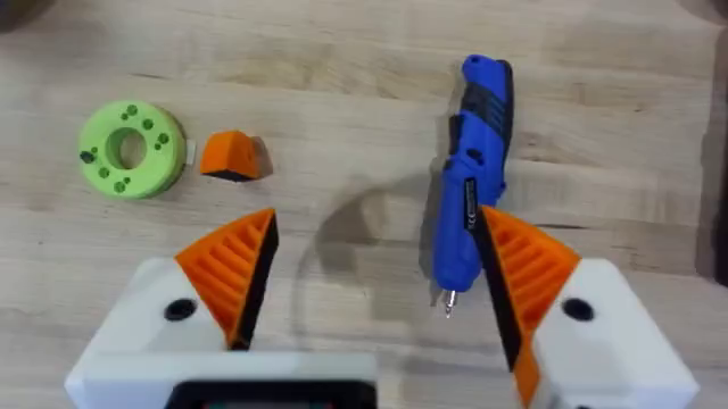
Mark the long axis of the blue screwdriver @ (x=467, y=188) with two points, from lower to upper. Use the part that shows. (x=440, y=315) and (x=495, y=56)
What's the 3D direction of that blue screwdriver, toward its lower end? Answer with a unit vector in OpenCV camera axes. [-0.22, 0.97, -0.05]
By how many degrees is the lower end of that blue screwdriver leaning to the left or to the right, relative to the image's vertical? To the left by 12°
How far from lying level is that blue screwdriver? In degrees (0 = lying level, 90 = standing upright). 2°
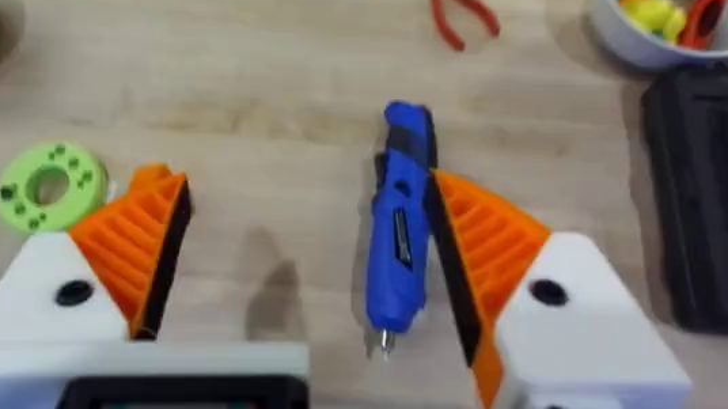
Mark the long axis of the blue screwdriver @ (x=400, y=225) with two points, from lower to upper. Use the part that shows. (x=390, y=357) and (x=410, y=101)
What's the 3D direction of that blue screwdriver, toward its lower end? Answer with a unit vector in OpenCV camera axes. [-0.11, 0.93, -0.35]
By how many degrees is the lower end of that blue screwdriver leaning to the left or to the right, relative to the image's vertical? To the left by 4°
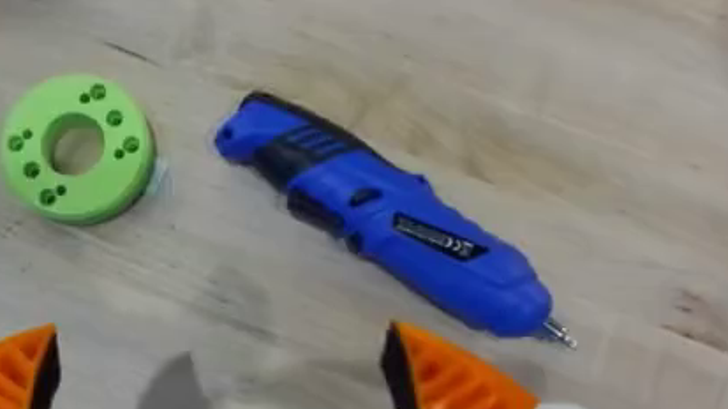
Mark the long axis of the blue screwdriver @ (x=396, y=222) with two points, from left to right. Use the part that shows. (x=232, y=109) and (x=575, y=346)
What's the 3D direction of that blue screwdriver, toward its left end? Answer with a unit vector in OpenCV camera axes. [-0.81, -0.58, 0.05]
